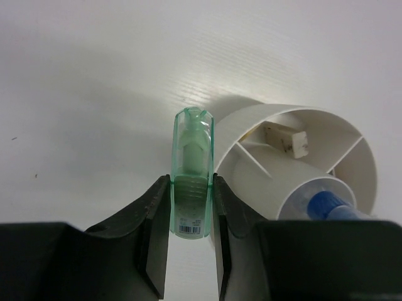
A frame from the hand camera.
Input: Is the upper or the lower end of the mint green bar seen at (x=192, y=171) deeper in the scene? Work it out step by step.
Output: Ends: lower (x=187, y=239); upper (x=197, y=106)
Axis, upper to lower (right, down, forward): [-0.08, 0.94, 0.32]
Result: Lower.
